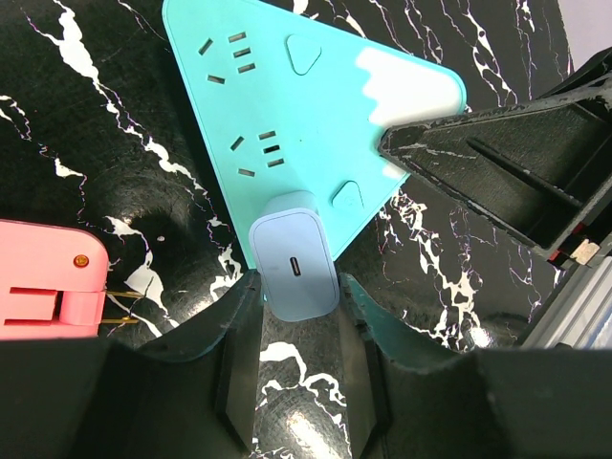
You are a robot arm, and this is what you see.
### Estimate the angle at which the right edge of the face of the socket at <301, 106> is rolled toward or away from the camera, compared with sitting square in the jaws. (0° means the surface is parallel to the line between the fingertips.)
2 degrees toward.

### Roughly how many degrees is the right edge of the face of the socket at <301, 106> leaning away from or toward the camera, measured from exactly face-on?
3 degrees toward.

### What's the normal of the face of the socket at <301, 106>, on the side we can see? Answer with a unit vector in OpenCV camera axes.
[-0.04, 0.25, -0.97]

